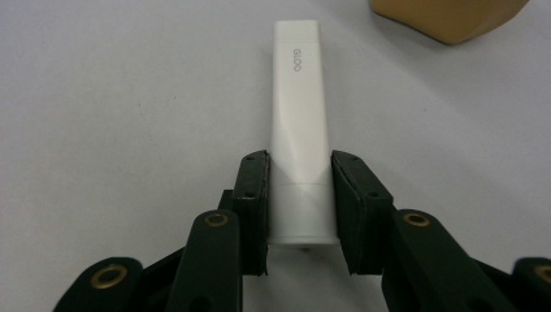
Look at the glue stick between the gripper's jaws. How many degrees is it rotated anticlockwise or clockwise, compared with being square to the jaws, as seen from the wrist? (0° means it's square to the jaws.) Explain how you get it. Ends: upper (296, 19); lower (304, 244)
Axis, lower to upper (right, down, forward): x=0.00, y=-0.93, z=0.37
Fingers: x=-0.01, y=-0.30, z=0.96
Result: 0 degrees
